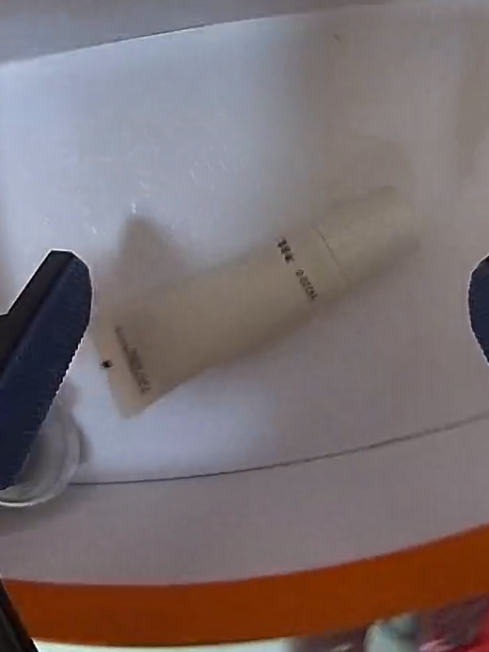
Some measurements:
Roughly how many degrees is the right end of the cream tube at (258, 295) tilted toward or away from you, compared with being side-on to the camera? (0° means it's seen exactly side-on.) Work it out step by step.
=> Ends: right (413, 211); left (100, 370)
Axis, left to right (right, down, forward): (0.88, -0.45, -0.12)
Result: 5 degrees toward
